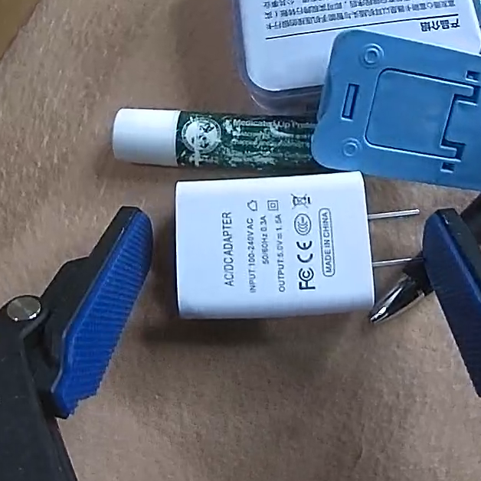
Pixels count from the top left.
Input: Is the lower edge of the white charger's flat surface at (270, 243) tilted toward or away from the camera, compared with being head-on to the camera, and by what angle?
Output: toward by 4°
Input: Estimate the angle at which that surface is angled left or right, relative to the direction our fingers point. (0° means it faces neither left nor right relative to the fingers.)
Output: right by 1°
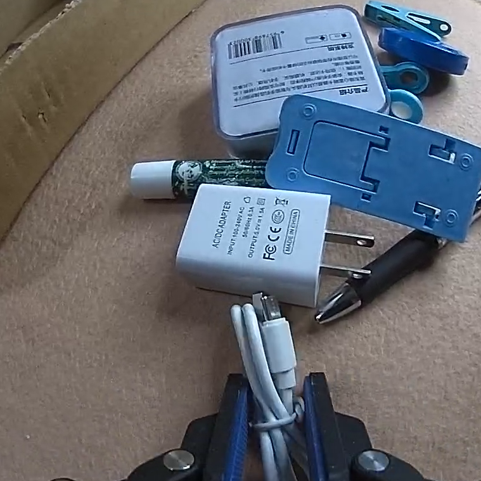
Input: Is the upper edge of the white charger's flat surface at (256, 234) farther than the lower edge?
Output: yes
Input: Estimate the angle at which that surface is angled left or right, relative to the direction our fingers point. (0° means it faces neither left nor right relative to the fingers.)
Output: left by 6°
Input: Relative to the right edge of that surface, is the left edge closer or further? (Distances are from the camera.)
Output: further
